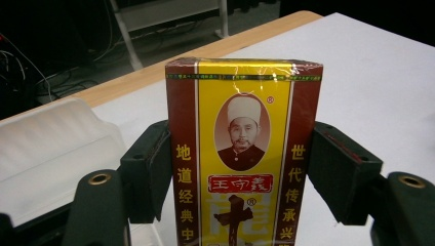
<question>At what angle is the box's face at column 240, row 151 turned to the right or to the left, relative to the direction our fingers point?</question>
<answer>0°</answer>
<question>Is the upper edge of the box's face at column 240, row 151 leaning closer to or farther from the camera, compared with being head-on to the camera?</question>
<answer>closer</answer>
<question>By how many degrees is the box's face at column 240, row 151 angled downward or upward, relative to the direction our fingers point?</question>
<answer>1° up</answer>
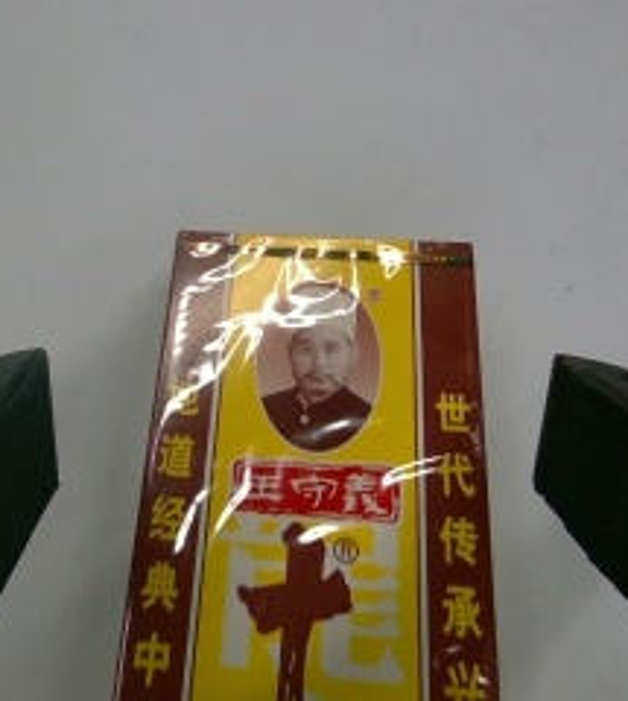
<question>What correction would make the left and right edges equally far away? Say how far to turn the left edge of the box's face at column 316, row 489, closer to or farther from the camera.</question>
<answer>turn it 4° farther from the camera</answer>
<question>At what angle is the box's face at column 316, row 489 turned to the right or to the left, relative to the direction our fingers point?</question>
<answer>4° left</answer>
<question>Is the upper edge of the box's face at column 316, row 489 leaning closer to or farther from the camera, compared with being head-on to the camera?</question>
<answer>farther</answer>
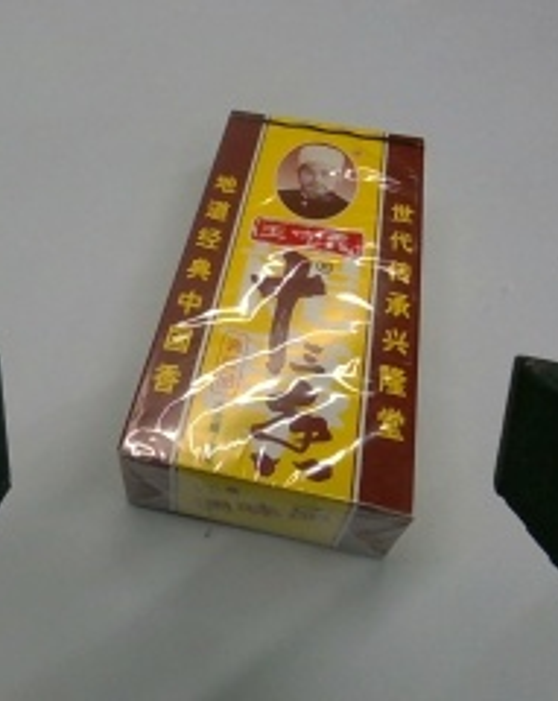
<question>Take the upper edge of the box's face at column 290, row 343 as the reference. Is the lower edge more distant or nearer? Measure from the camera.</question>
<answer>nearer</answer>
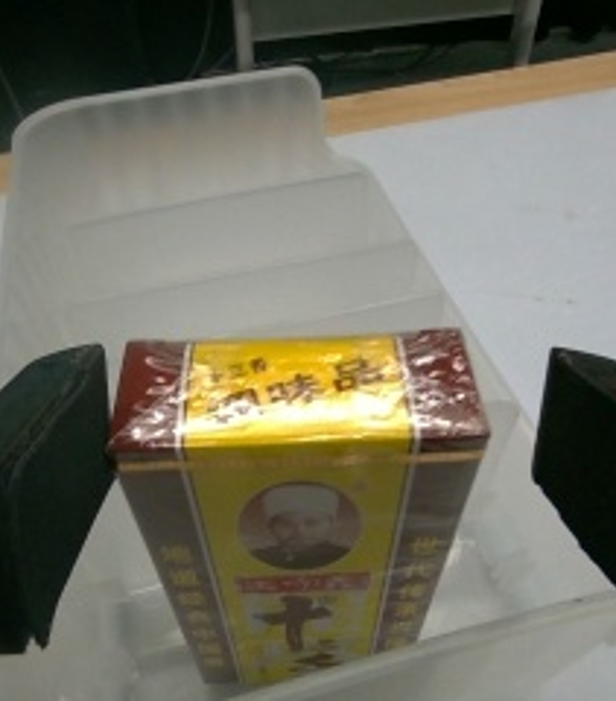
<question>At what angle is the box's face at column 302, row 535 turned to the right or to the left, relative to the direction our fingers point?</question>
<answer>0°</answer>
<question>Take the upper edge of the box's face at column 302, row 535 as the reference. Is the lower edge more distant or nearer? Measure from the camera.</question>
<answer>more distant</answer>
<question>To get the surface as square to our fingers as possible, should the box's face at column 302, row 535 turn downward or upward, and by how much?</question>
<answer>turn it 27° up</answer>
